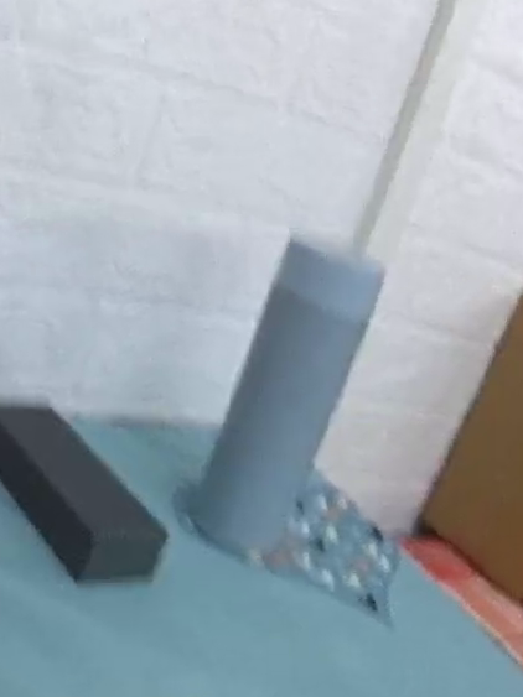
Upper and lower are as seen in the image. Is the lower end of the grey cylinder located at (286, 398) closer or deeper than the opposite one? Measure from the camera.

deeper

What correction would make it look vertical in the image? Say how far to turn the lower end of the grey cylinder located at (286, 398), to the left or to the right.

turn it right by 21°

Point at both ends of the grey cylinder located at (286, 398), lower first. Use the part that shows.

(226, 548) and (342, 248)

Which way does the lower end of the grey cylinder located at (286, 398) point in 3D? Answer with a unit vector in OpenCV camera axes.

x=-0.34, y=0.91, z=0.26

